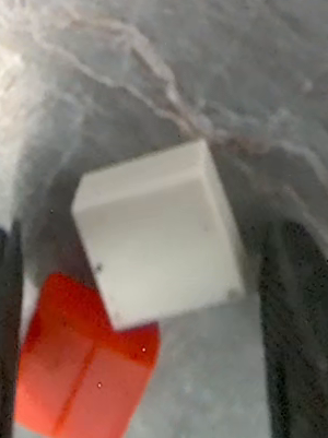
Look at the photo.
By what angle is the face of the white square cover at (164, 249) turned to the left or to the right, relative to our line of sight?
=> Left by 5 degrees
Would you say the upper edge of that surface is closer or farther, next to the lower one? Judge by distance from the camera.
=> Closer
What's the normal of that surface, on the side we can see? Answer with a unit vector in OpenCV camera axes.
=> [-0.08, 0.49, -0.87]
